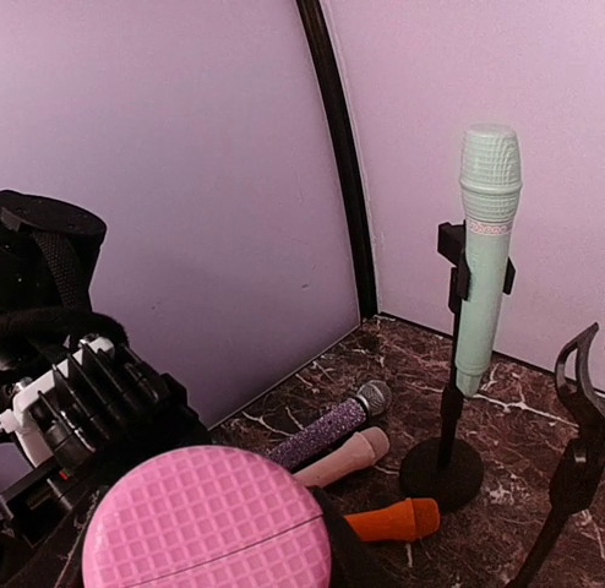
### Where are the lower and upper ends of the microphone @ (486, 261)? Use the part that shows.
(465, 396) and (488, 124)

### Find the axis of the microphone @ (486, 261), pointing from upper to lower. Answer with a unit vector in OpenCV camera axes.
x=0.14, y=0.82, z=0.55

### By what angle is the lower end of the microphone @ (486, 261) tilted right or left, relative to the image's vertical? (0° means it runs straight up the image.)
left by 5 degrees

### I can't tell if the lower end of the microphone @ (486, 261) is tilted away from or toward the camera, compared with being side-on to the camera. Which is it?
away

